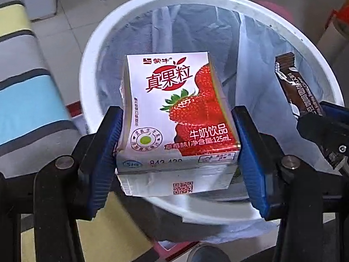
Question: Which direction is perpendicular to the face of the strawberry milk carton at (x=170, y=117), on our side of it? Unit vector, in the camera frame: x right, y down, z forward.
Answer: [-0.02, -0.58, -0.81]

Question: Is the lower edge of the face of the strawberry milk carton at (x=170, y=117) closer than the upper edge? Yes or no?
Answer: yes

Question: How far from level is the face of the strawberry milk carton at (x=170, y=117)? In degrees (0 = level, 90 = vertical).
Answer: 15°

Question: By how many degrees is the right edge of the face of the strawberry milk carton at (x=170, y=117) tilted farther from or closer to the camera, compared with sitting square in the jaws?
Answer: 1° closer

